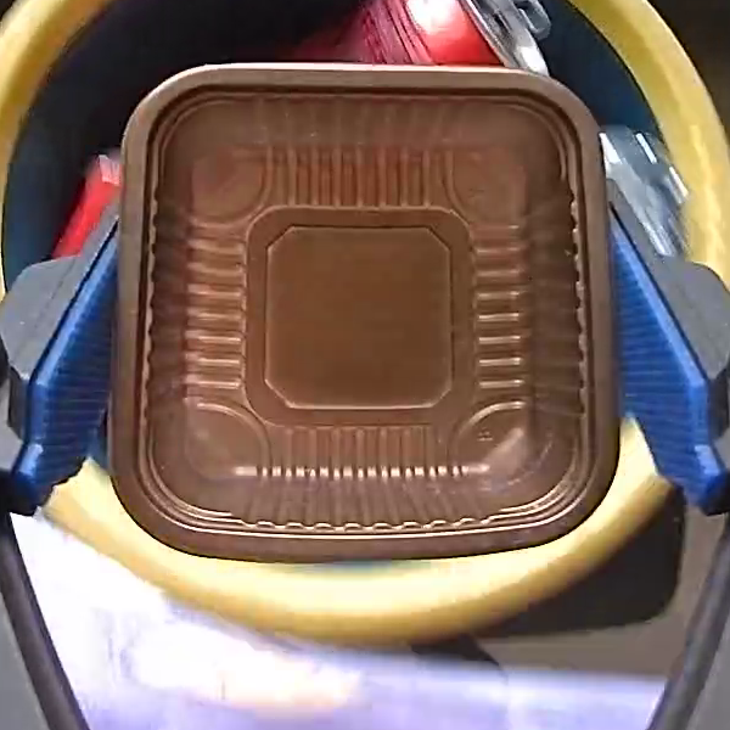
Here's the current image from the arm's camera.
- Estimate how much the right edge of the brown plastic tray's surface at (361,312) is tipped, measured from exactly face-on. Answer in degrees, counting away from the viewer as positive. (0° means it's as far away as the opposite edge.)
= 2
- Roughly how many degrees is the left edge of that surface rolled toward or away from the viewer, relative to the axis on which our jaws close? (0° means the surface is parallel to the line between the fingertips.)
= Toward by 2°
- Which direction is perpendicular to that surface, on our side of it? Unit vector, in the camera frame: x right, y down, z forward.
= x=0.04, y=0.08, z=-1.00
